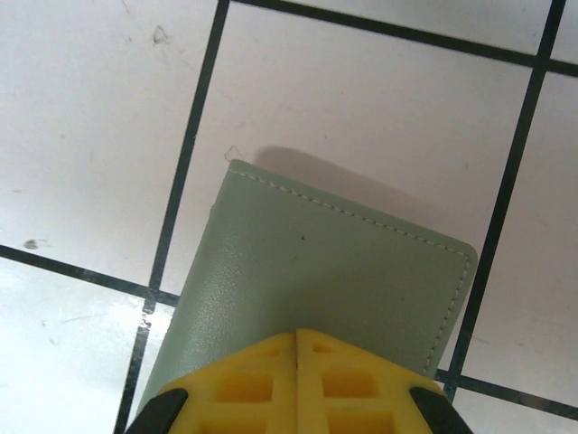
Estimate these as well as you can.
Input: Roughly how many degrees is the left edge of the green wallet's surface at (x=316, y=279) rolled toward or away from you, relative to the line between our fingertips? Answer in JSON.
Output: {"direction": "away", "degrees": 3}
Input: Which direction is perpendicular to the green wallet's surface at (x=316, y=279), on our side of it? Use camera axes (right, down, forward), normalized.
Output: [-0.06, 0.02, -1.00]
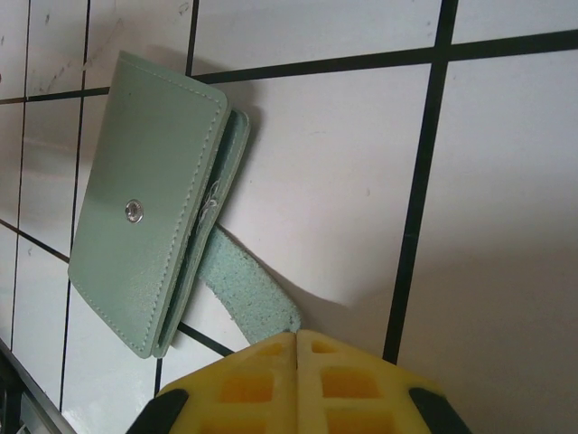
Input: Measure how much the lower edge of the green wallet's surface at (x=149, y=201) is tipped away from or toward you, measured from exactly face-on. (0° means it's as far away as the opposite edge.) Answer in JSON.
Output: {"direction": "toward", "degrees": 3}
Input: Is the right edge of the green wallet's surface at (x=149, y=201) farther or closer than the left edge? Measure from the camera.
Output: Closer.
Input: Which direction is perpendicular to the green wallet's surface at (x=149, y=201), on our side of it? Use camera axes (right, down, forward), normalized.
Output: [-0.58, 0.00, -0.81]
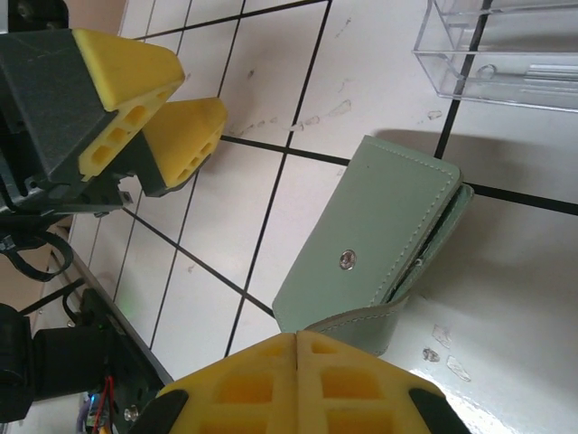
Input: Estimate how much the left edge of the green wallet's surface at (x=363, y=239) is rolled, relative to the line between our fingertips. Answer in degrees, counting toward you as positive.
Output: -50
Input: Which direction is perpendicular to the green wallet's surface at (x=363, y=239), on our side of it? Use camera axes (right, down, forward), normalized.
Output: [-0.78, -0.33, -0.53]
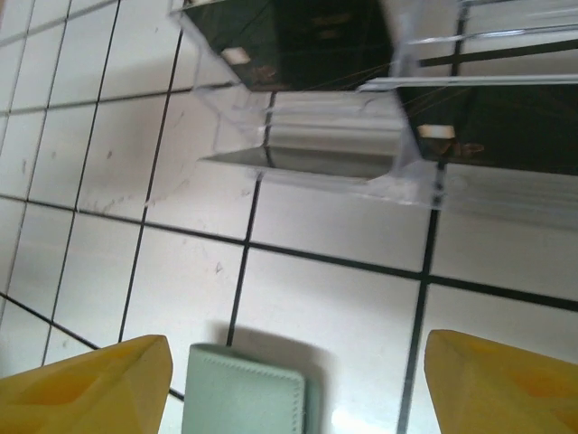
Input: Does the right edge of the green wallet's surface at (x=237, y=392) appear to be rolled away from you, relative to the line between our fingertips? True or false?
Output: False.
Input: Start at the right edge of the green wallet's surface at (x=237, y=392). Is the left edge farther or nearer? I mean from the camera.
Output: Farther.
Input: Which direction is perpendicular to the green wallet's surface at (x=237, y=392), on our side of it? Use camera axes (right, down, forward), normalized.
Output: [-0.48, 0.00, -0.88]
